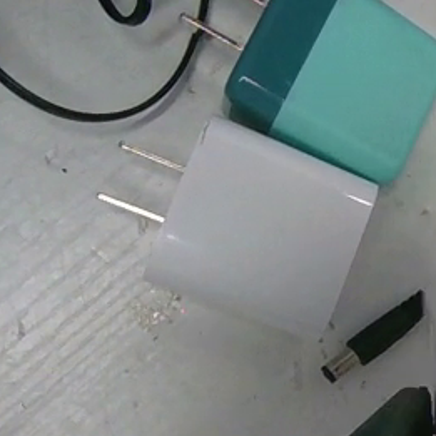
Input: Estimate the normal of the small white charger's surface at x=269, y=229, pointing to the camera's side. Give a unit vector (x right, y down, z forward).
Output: [0.01, -0.10, -1.00]
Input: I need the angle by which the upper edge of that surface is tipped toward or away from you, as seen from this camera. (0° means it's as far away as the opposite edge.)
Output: 5° away
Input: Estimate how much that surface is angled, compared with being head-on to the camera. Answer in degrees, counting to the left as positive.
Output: -4
